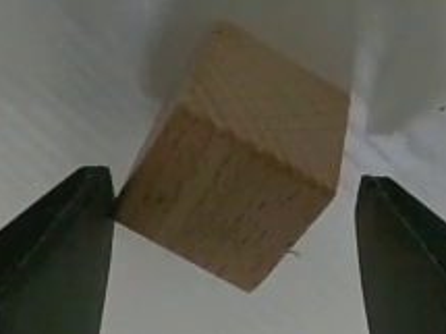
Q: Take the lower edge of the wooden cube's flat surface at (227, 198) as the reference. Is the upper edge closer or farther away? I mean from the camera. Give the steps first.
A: Normal (right, down, forward): (-0.20, 0.59, -0.78)
Result: closer
